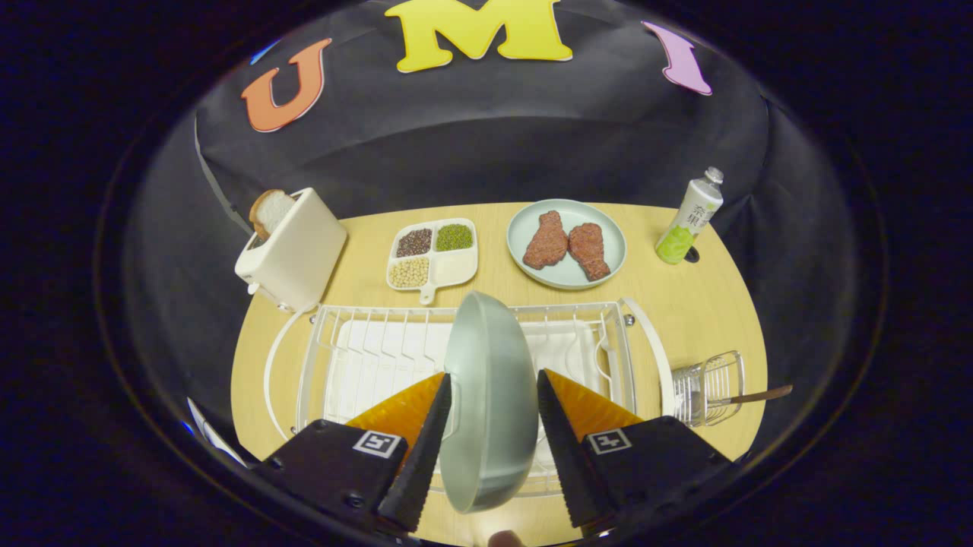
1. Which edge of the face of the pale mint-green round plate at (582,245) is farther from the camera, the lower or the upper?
the upper edge
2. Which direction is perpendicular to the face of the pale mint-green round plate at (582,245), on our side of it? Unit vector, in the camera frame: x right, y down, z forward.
(-0.13, -0.56, -0.82)
